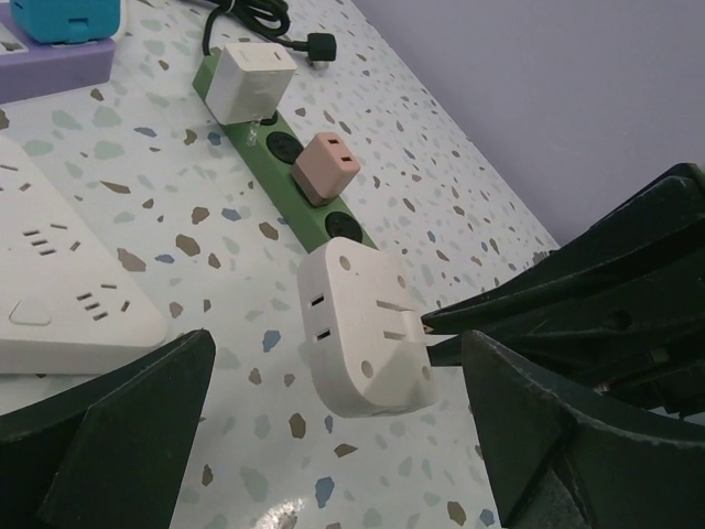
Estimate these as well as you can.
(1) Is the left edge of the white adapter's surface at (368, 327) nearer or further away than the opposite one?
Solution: Nearer.
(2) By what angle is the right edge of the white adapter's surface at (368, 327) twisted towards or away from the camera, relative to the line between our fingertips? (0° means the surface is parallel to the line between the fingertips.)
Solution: 45° away from the camera.
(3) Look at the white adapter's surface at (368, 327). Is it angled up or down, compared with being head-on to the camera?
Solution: Up.
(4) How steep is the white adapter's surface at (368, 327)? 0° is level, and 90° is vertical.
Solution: 12°.
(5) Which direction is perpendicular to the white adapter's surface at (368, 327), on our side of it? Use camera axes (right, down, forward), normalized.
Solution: (0.72, -0.42, -0.56)
